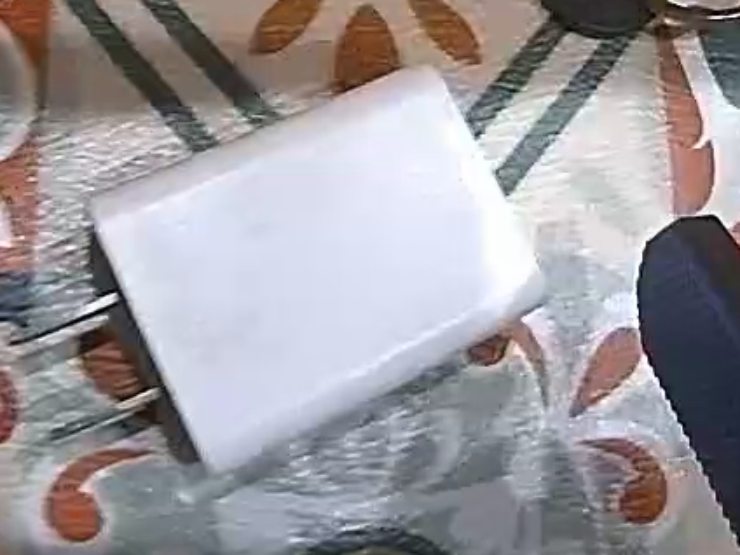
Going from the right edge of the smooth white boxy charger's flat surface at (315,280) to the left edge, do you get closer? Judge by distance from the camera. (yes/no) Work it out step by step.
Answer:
Normal (right, down, forward): [0.22, -0.08, -0.97]
Result: Yes.
